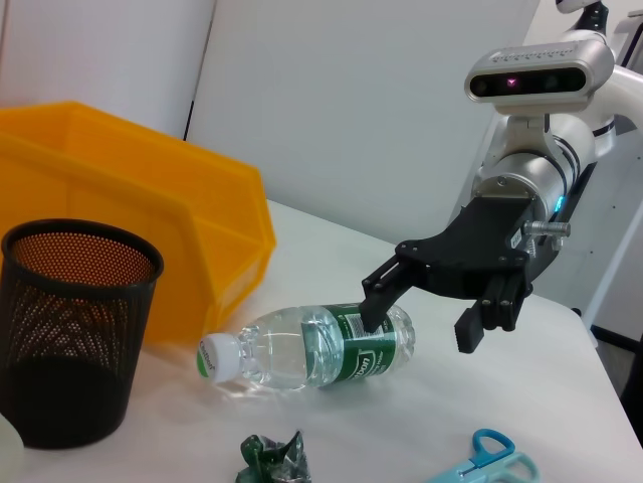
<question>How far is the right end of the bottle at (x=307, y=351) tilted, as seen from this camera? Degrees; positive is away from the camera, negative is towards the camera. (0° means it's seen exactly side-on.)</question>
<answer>30</answer>
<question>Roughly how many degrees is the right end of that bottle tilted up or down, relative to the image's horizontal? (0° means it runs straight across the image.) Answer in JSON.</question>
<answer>{"direction": "up", "degrees": 4}</answer>
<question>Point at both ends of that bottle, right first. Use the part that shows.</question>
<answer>(x=416, y=343) and (x=196, y=359)</answer>
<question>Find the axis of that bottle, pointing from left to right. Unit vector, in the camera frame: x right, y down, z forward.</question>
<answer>(0.86, 0.03, 0.51)</answer>
